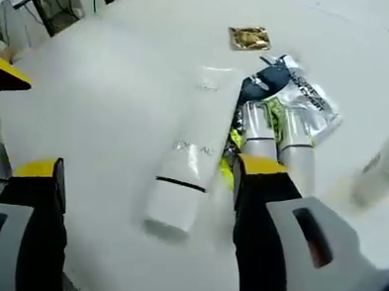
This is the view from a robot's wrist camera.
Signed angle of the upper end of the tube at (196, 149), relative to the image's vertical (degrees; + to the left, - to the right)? -21
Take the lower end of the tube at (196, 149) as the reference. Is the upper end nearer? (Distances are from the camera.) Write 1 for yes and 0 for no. 0
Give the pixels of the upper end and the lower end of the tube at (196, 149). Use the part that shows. (223, 66) and (162, 227)
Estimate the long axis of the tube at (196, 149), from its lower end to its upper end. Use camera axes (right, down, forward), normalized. [0.29, -0.80, 0.52]
